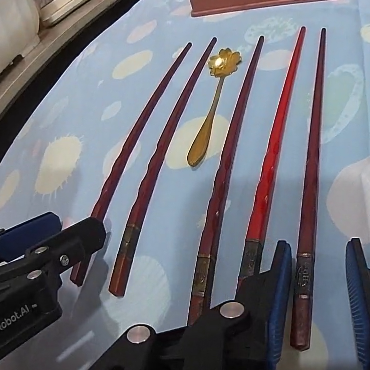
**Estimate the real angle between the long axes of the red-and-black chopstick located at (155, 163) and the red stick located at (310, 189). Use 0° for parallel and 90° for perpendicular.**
2°

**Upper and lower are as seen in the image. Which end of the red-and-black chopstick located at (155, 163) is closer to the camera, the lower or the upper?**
Lower

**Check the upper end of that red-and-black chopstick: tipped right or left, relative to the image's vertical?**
Right

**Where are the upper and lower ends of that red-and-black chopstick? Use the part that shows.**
(215, 38) and (115, 295)

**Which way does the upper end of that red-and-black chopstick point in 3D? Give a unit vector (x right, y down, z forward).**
[0.25, -0.82, 0.52]

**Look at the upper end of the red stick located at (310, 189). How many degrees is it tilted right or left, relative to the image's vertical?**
4° right

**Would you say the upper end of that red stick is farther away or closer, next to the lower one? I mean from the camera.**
Farther away

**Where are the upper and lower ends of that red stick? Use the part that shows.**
(323, 28) and (299, 350)

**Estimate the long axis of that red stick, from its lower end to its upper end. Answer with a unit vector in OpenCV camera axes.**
[0.29, -0.82, 0.50]

